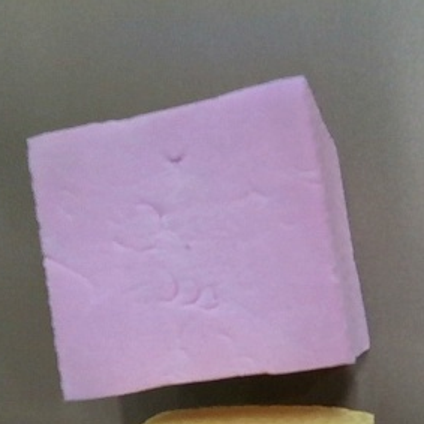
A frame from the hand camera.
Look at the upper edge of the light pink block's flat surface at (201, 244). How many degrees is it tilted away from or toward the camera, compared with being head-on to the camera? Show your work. Normal (right, down, forward): [-0.30, -0.17, -0.94]
Result: away by 7 degrees
